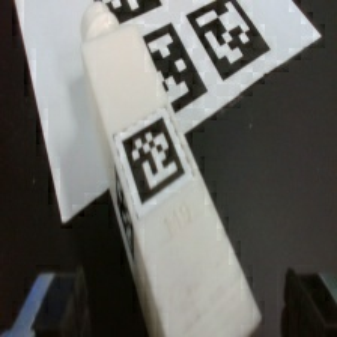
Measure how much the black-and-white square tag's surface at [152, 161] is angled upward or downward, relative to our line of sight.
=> 39° up
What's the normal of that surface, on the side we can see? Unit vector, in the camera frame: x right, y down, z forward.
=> (0.07, -0.61, -0.79)
